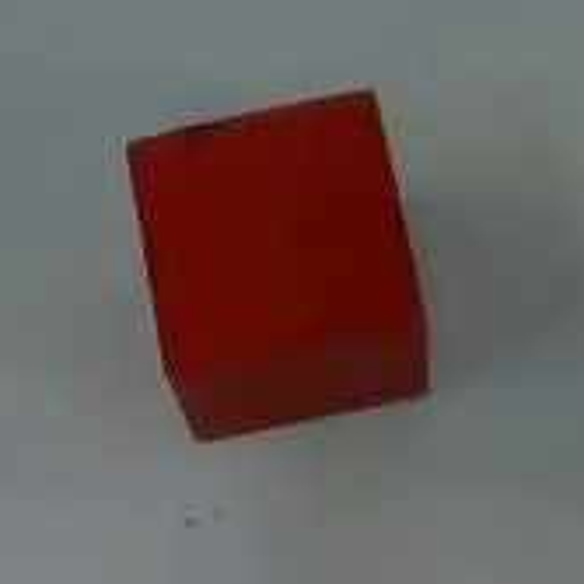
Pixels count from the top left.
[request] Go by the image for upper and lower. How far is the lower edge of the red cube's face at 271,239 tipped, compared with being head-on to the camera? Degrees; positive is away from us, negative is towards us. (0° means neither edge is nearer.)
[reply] -22
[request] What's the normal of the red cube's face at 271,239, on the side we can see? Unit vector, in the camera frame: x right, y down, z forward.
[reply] [-0.07, -0.35, -0.93]
